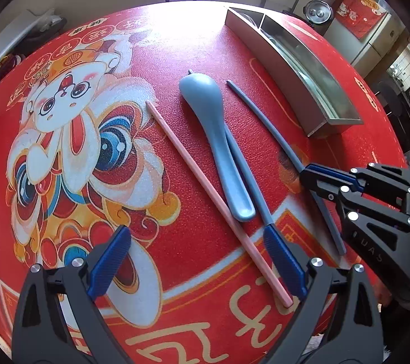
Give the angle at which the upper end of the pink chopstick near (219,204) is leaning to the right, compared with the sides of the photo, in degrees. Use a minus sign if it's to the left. -35
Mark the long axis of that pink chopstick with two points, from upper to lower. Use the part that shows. (146,100) and (290,306)
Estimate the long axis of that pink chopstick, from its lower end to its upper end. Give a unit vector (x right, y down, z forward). (-0.57, -0.81, 0.13)
